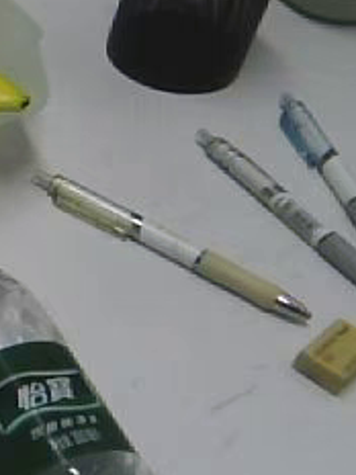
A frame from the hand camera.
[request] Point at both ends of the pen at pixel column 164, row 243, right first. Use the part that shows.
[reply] column 309, row 317 and column 33, row 176
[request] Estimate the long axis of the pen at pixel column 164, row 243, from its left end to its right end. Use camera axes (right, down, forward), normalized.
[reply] x=0.85, y=0.48, z=-0.19
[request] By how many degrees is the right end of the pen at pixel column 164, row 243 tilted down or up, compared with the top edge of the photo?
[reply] Down by 27°.
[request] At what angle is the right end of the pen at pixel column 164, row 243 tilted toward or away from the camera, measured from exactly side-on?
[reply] Toward by 11°.
